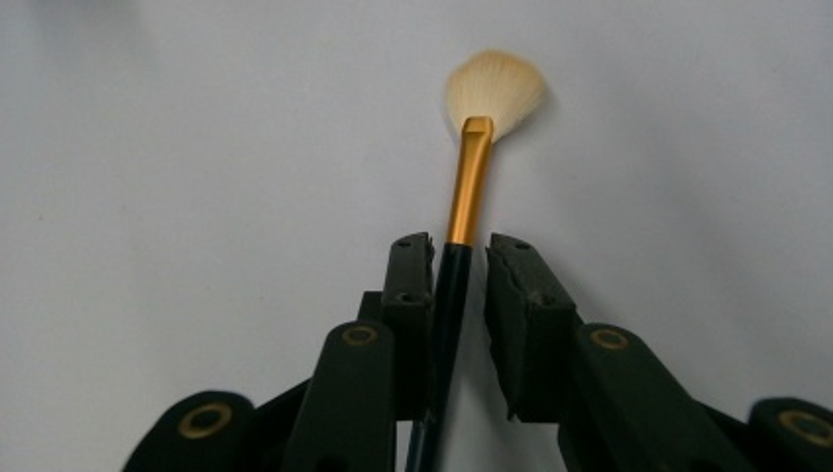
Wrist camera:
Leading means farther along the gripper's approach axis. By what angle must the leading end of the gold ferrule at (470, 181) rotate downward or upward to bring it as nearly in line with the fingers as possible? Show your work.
Ends: upper (482, 116); lower (458, 243)
Axis, lower to upper (right, down, forward): (0.20, -0.97, 0.15)
Fingers: (-0.01, -0.29, 0.96)
Result: Turn it down by 64°
